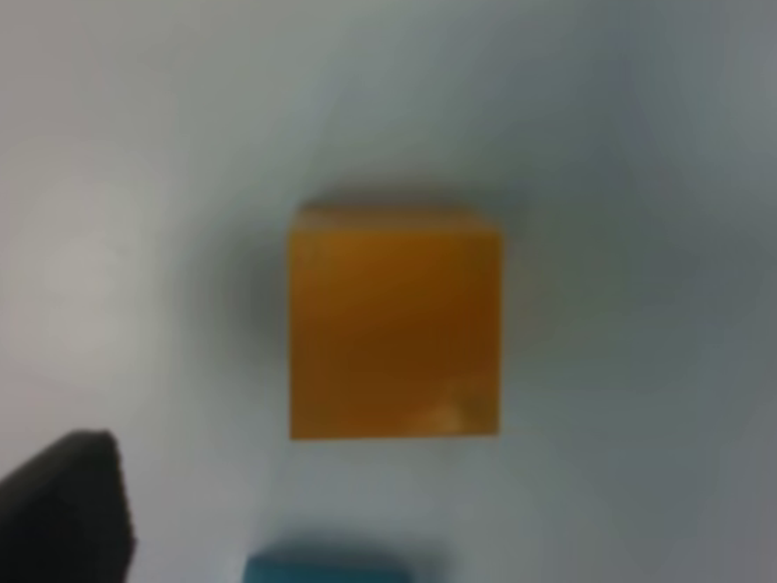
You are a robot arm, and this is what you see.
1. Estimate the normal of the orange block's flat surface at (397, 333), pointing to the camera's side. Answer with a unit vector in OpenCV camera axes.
(0.05, 0.15, -0.99)
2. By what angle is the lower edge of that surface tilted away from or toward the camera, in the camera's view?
Away by 12 degrees.
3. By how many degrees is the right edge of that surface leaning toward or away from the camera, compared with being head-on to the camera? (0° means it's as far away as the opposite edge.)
Away by 4 degrees.
